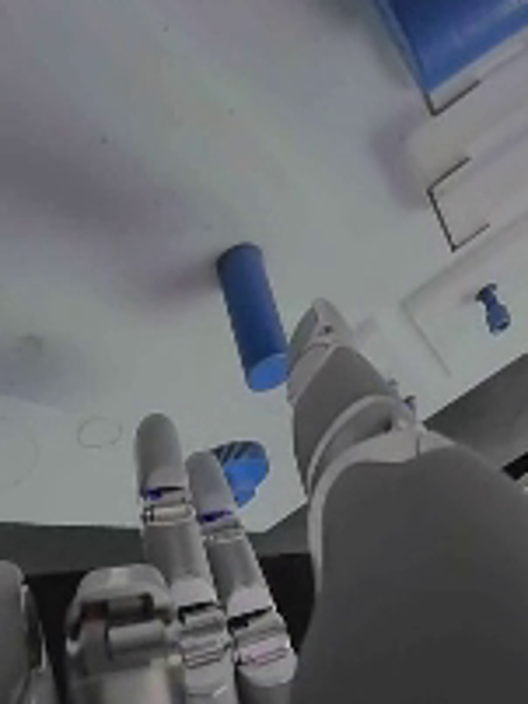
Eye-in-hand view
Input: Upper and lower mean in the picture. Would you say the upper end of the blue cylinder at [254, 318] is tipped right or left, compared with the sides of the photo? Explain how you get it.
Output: Ends: upper [236, 245]; lower [271, 390]
Result: left
